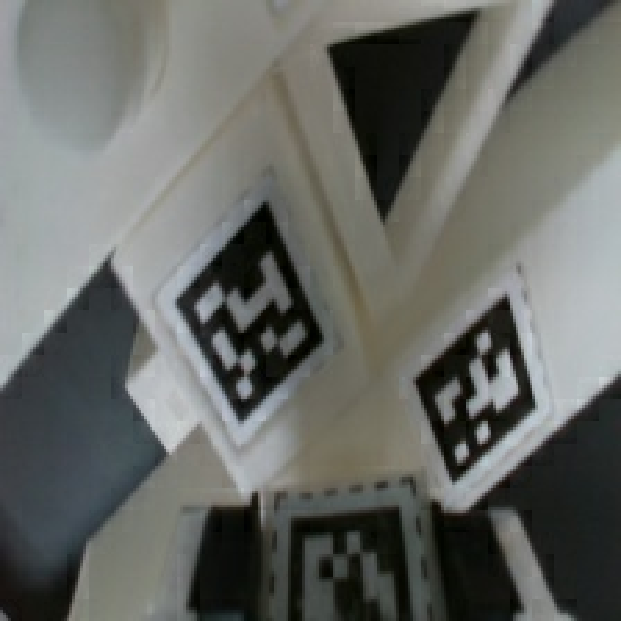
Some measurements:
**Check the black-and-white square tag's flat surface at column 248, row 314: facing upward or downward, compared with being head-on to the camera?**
down

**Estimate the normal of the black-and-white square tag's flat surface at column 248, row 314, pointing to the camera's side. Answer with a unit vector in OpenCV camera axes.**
[0.08, 0.52, -0.85]

